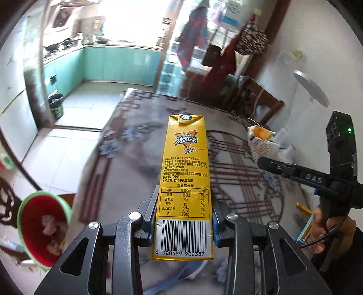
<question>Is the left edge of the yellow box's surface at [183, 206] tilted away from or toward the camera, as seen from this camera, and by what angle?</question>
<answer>1° toward</answer>
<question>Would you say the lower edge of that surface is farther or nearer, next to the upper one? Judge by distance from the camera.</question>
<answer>nearer</answer>
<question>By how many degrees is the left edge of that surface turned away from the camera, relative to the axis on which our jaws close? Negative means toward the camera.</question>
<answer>0</answer>
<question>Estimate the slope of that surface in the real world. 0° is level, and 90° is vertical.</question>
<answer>17°</answer>
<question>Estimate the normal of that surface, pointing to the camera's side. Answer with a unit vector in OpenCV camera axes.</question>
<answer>[0.01, -0.62, -0.78]</answer>
